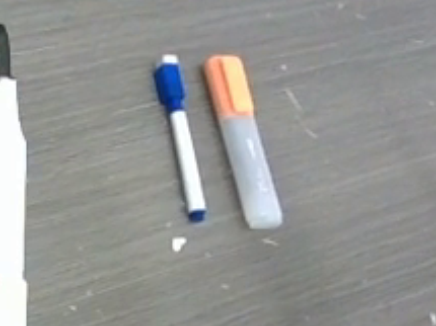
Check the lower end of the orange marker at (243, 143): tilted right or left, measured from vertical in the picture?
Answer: Right
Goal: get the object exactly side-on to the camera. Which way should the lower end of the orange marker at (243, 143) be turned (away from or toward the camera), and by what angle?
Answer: Turn it away from the camera by 22°
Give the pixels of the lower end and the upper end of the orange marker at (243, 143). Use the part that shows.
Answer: (266, 230) and (219, 54)
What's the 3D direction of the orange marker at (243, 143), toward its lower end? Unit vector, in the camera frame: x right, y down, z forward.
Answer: x=0.25, y=0.90, z=-0.36
